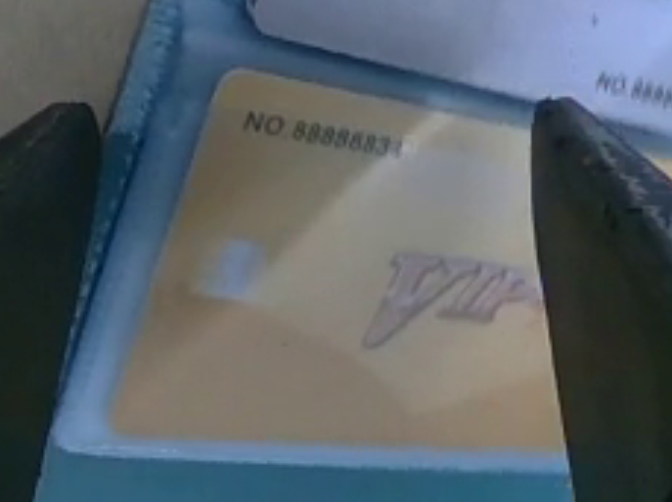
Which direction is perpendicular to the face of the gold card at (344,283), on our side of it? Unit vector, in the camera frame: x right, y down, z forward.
(0.35, 0.48, -0.80)
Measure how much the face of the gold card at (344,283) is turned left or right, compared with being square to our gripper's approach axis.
right by 25 degrees
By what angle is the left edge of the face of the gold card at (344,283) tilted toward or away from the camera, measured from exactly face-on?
toward by 24 degrees
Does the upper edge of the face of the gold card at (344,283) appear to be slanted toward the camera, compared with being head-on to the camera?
yep
